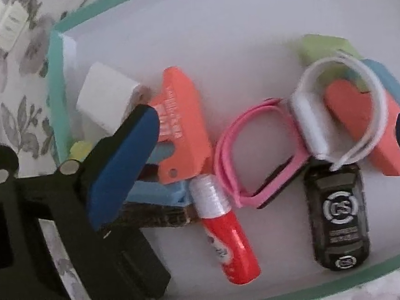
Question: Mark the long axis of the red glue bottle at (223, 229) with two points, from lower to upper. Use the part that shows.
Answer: (253, 281) and (197, 175)

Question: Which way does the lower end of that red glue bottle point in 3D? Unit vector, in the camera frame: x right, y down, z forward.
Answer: [0.36, 0.93, 0.02]

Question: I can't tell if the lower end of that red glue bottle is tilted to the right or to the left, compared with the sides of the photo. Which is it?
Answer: Right.

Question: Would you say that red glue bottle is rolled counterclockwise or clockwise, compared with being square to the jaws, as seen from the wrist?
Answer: CCW.

